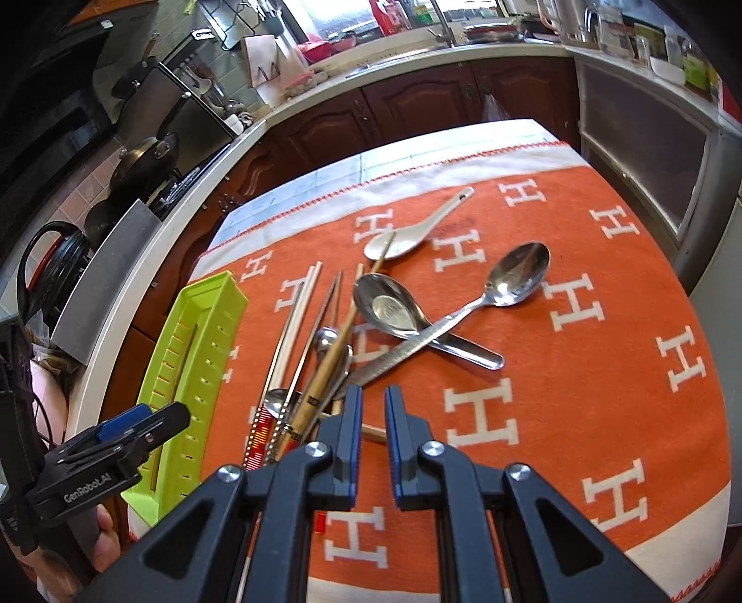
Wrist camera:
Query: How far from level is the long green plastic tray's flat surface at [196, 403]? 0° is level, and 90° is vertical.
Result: 83°
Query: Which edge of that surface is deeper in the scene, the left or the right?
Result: the right edge
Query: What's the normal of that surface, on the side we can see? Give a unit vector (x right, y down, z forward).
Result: x=0.96, y=-0.07, z=-0.25
